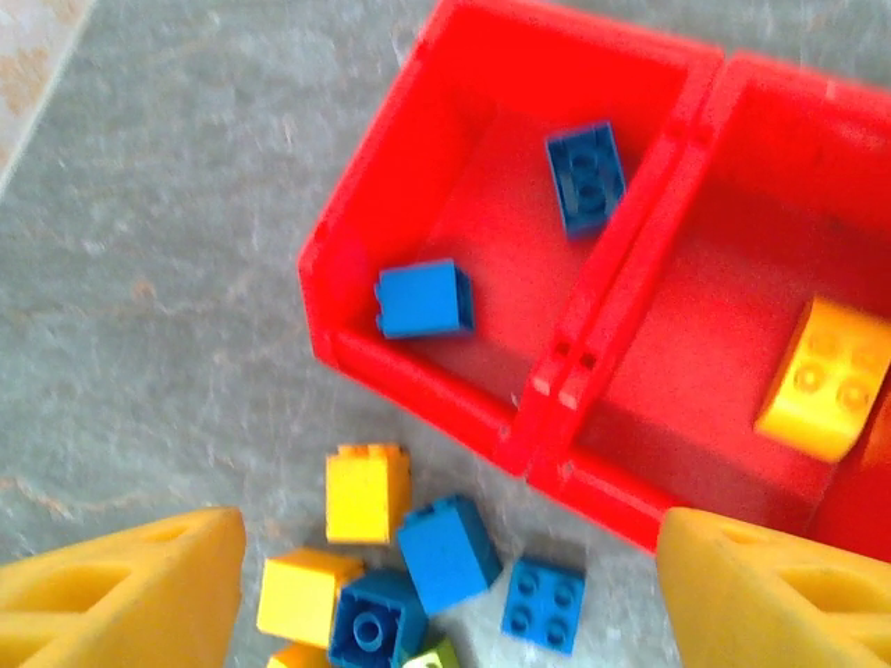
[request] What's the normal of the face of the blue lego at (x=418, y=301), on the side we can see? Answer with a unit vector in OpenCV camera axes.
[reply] x=-0.30, y=-0.15, z=-0.94
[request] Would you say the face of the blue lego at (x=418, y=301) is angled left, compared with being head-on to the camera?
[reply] yes
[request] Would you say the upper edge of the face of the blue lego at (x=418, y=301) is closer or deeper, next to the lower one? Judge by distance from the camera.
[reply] deeper
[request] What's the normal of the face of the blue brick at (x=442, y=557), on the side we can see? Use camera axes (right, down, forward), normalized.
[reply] x=-0.31, y=-0.17, z=-0.94
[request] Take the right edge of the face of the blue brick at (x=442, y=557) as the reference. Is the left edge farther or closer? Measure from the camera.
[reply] farther
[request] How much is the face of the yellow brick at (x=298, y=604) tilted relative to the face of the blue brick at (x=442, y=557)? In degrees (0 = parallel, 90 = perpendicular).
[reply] 2°
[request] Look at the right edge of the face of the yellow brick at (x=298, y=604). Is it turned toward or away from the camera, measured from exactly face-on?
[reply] toward the camera
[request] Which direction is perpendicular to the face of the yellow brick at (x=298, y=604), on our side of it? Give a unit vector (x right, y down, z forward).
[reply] x=-0.28, y=-0.16, z=-0.95
